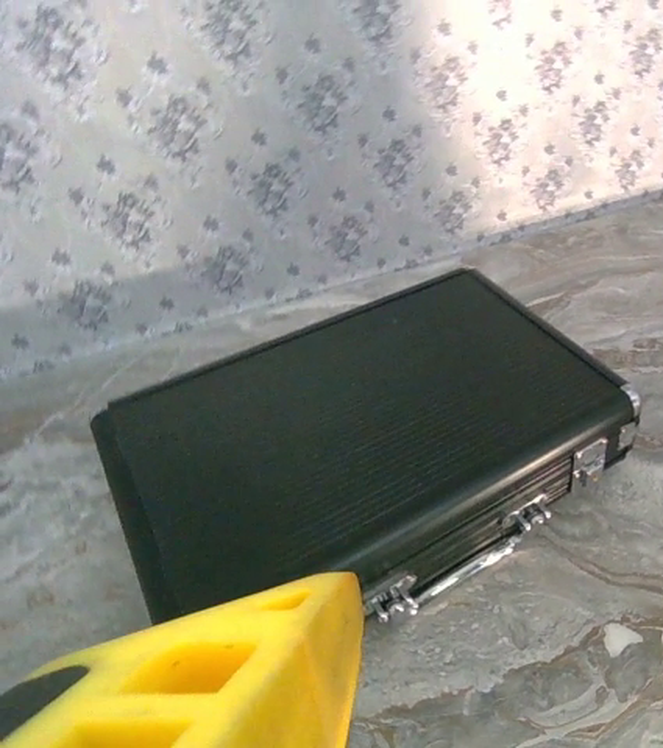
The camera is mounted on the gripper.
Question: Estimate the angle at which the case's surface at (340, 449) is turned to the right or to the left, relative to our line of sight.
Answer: left by 14 deg

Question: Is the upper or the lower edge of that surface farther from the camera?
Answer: upper

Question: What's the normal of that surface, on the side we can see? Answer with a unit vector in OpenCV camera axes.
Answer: x=-0.18, y=-0.74, z=-0.65

